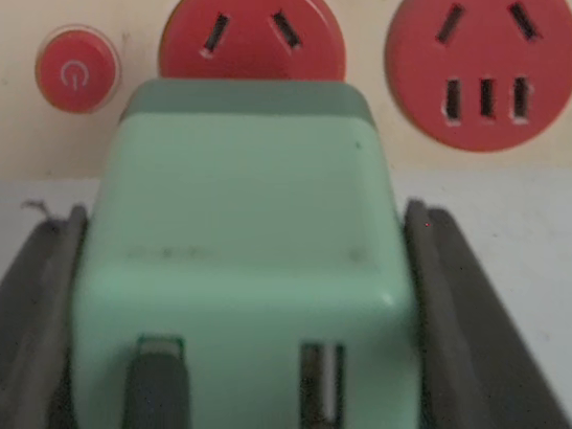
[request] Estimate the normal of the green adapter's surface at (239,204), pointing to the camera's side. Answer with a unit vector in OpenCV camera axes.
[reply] [0.03, -0.76, -0.64]
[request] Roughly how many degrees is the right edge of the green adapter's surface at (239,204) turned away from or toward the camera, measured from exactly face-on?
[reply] Away from the camera by 1 degree
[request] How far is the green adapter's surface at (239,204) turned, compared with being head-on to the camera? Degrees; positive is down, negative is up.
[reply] -50
